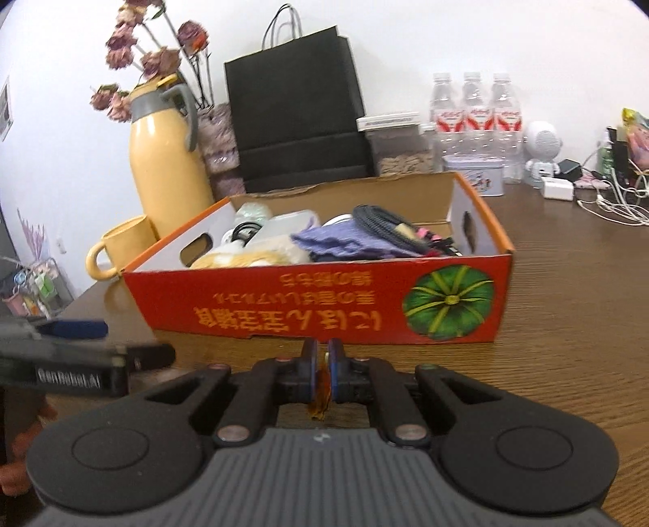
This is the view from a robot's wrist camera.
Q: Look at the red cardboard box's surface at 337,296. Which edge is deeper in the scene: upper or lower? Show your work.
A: Normal (right, down, forward): [-0.23, 0.52, -0.82]
Result: Lower.
